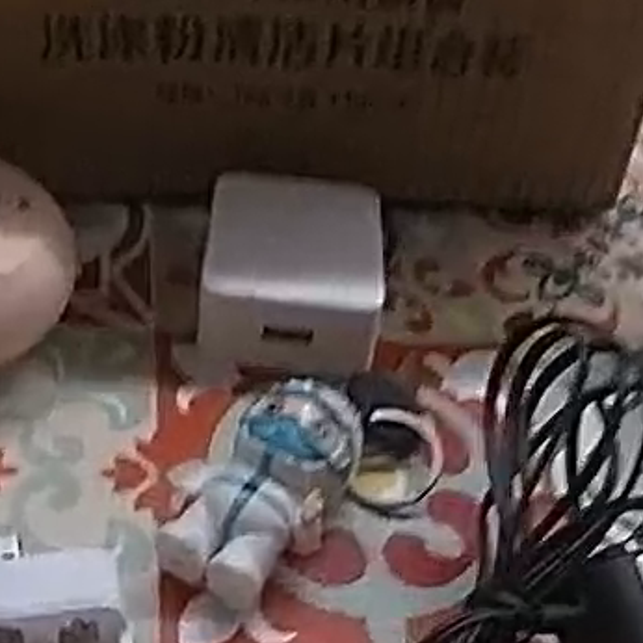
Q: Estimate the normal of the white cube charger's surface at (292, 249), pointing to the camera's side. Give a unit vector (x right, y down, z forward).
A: (0.13, -0.77, -0.63)
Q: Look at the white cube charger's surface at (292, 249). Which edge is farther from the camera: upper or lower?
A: Upper.
